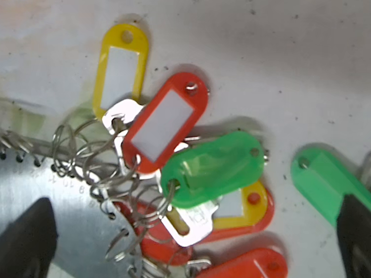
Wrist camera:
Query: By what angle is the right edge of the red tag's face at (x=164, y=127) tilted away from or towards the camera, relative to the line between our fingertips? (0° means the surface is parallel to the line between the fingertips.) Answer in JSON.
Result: {"direction": "towards", "degrees": 6}
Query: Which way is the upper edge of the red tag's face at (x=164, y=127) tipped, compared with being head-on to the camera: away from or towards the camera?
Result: Towards.
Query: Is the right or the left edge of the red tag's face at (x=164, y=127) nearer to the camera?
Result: Right.
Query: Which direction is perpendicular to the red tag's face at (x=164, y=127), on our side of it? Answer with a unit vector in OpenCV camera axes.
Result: x=-0.11, y=0.24, z=-0.96
